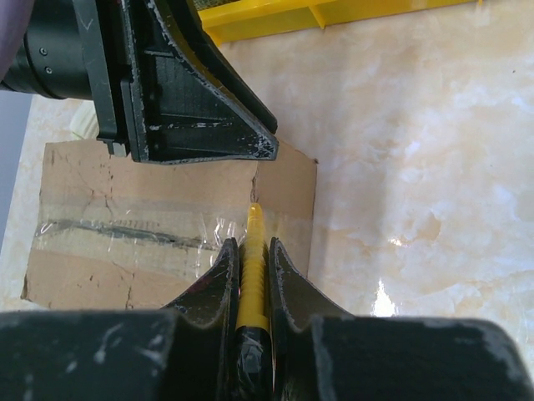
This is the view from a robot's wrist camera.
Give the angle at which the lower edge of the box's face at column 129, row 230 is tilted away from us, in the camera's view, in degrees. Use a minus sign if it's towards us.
-4
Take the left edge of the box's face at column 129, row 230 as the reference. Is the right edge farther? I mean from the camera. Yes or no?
no
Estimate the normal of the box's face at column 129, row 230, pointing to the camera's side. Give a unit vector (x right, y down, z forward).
x=-0.46, y=-0.11, z=-0.88
